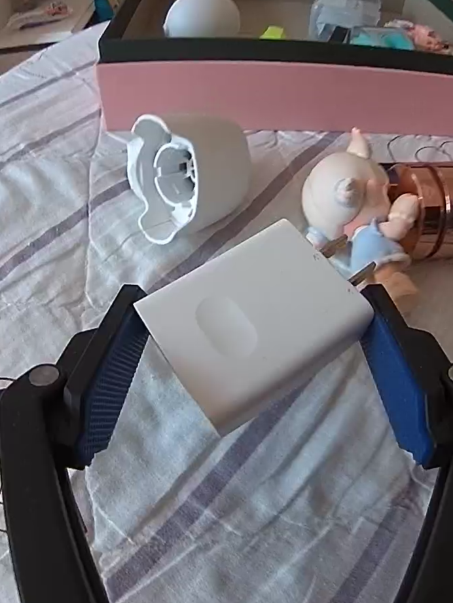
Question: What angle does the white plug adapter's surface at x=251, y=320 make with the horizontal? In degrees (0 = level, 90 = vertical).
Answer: 5°

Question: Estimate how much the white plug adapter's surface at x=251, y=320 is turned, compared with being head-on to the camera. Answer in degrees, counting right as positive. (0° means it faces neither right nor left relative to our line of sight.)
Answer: 3

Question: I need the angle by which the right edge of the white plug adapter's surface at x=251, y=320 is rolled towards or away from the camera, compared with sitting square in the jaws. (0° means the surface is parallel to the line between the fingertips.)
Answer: Away from the camera by 2°

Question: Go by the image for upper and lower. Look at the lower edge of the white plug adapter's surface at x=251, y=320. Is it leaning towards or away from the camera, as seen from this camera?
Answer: Towards the camera

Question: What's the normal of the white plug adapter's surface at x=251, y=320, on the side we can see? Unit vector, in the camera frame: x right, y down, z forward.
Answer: [0.00, -0.43, -0.90]

